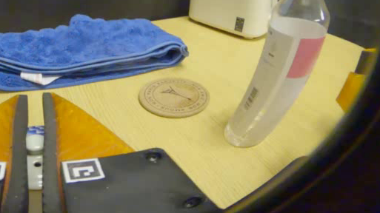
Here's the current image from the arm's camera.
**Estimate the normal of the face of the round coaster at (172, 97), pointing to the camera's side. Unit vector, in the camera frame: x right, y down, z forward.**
(0.20, -0.74, -0.64)

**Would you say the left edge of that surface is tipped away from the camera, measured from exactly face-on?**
No

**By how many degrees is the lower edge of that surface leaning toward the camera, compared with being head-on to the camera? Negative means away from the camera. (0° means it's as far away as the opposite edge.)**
51

